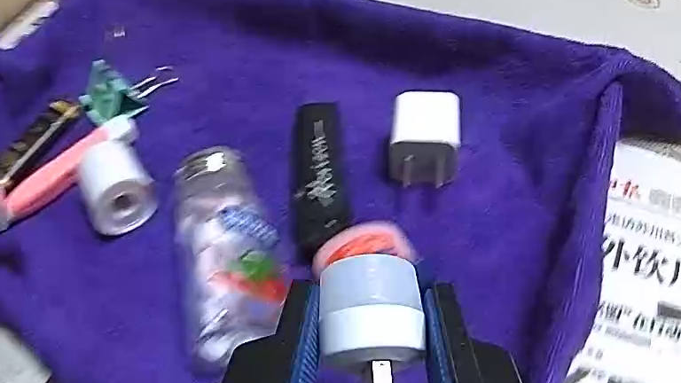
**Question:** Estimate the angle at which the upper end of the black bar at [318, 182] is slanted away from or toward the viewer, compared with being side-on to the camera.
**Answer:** 40 degrees away from the viewer.

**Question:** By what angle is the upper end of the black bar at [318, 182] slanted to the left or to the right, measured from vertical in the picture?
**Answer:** 1 degree to the right.

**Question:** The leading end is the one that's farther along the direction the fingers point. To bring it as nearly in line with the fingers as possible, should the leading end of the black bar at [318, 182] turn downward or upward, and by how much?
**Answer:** Turn it 34 degrees downward.

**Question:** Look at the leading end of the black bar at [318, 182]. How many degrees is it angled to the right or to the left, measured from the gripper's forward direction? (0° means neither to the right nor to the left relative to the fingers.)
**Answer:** 3 degrees to the left.

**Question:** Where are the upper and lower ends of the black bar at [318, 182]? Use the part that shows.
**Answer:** [320, 102] and [317, 263]

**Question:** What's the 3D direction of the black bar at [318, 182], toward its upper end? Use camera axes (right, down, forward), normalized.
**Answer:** x=-0.01, y=-0.79, z=0.61

